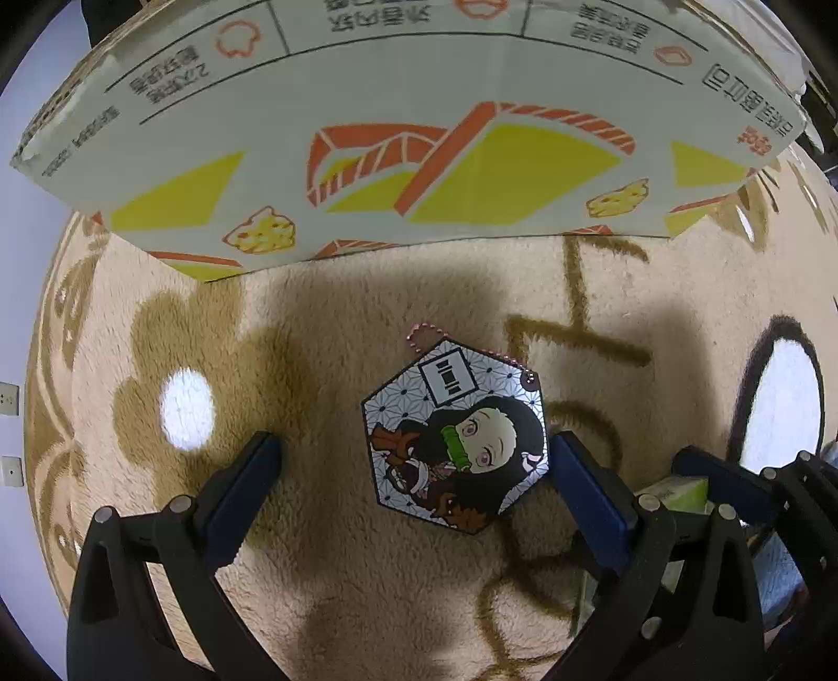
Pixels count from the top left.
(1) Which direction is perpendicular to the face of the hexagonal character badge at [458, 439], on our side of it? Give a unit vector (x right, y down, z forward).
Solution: x=0.02, y=-0.18, z=-0.98
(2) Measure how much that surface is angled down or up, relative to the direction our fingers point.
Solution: 26 degrees up
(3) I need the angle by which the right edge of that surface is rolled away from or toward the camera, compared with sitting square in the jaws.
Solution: 1 degree toward
